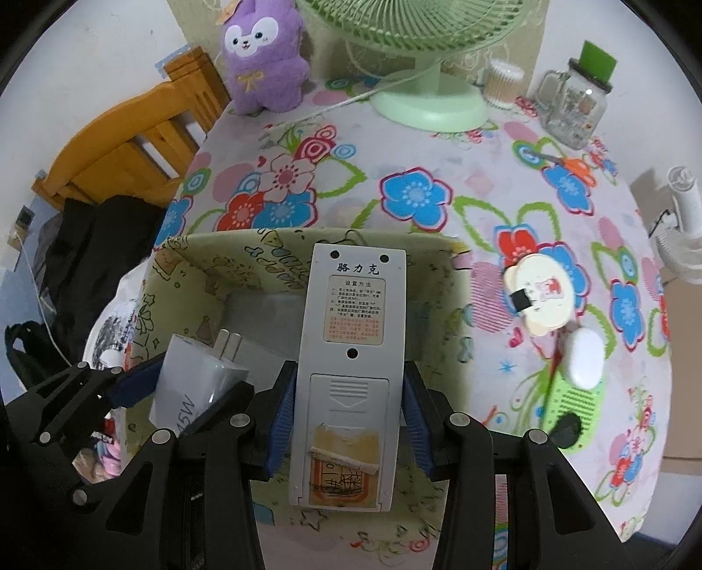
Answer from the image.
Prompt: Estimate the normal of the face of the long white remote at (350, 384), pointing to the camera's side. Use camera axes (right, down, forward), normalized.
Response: (-0.01, -0.37, -0.93)

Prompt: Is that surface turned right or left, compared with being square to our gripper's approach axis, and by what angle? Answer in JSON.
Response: {"direction": "left", "degrees": 1}

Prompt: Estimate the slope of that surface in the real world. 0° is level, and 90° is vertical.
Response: 6°

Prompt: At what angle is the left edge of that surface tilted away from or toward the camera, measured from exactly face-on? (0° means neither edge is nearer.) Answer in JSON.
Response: {"direction": "away", "degrees": 1}

